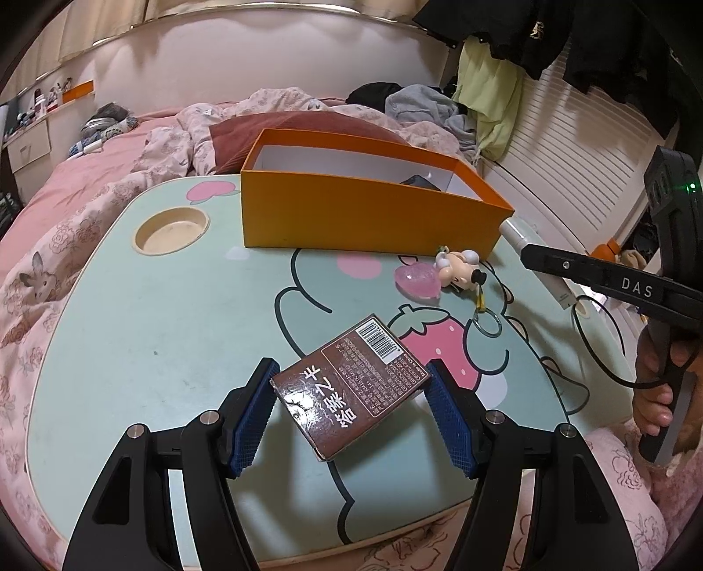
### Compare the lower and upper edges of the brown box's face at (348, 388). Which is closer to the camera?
Lower

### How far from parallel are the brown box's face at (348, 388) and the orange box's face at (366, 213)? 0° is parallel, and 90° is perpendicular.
88 degrees

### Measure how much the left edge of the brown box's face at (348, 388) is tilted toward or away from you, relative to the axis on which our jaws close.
0 degrees

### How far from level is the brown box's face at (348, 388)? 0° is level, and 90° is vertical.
11 degrees

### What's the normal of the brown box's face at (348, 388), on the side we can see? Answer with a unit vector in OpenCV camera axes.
(0.03, -0.63, -0.77)

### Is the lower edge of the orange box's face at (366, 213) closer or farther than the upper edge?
Farther

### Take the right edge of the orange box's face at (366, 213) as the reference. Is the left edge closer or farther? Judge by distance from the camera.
Closer

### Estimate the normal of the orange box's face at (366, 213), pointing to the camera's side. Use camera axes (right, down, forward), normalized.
(0.15, 0.74, -0.65)

